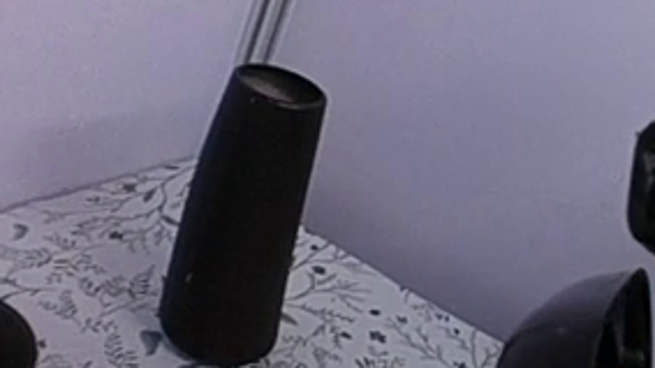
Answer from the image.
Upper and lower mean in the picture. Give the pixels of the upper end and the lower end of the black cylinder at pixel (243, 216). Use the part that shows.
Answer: (280, 68) and (216, 366)
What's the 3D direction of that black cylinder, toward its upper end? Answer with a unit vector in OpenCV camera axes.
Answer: (0.26, -0.90, -0.36)
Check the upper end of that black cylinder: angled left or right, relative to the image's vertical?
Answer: Right
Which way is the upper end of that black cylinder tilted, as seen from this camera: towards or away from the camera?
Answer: Towards
